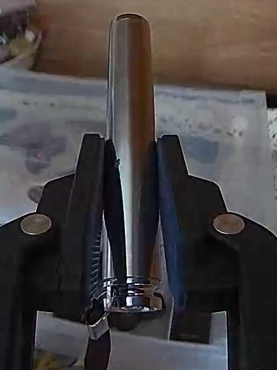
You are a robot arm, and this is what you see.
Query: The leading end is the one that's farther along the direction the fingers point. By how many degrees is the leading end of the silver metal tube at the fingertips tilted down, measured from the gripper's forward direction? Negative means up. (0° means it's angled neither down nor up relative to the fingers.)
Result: -37
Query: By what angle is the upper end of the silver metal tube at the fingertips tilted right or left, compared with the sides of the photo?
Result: 0°.
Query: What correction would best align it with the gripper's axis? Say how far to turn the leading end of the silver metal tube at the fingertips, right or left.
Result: 0°.
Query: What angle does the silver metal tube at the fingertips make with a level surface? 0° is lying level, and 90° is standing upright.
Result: 18°.
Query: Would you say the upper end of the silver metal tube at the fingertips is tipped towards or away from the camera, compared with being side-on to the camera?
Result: Away.
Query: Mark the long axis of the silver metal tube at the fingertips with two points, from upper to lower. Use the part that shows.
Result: (131, 14) and (130, 312)
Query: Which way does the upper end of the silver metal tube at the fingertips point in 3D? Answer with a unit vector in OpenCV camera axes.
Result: x=-0.01, y=-0.94, z=0.33
